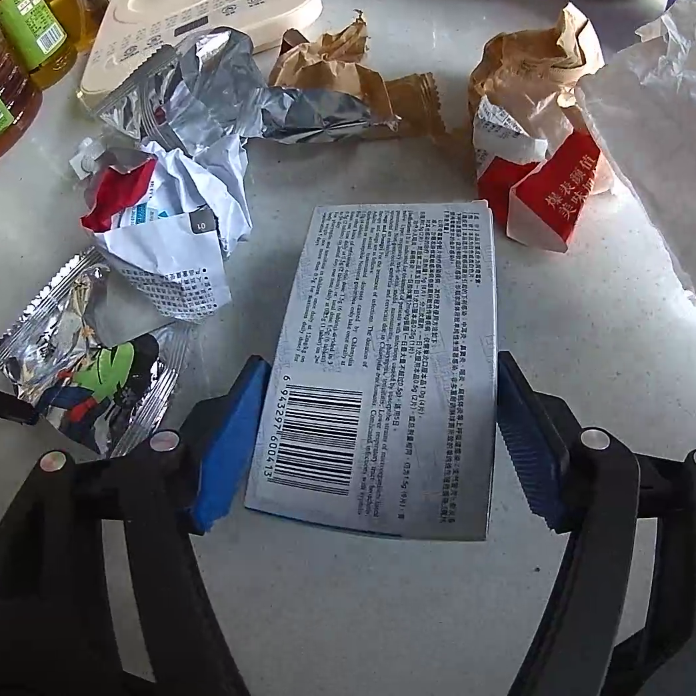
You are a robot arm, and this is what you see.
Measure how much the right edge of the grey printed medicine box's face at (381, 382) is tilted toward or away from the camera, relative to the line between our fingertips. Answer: toward by 9°
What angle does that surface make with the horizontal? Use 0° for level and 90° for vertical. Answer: 11°
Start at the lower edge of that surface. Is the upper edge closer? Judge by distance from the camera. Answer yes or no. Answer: no
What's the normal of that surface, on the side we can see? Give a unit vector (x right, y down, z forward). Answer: (-0.20, -0.40, -0.89)
